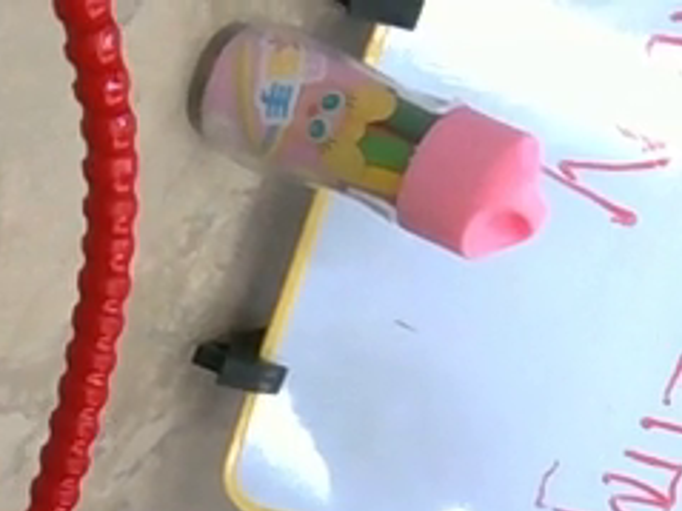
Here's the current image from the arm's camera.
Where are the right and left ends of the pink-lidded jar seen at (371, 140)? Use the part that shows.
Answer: (545, 217) and (200, 65)
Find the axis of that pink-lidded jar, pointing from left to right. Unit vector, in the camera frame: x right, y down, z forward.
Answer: [0.81, 0.41, -0.41]
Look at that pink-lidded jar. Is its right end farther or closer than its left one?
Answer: closer
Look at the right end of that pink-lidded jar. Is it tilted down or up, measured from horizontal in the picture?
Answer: down
